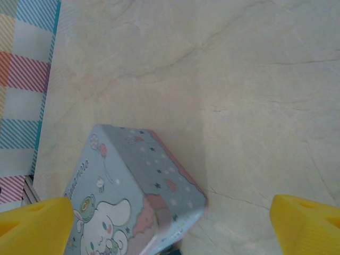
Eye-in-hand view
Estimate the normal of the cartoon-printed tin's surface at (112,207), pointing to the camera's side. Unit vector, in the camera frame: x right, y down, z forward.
x=-0.64, y=-0.05, z=-0.77

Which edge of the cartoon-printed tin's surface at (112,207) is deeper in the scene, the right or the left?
The left edge.

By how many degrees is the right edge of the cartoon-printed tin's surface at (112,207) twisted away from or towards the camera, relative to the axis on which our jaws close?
40° towards the camera.

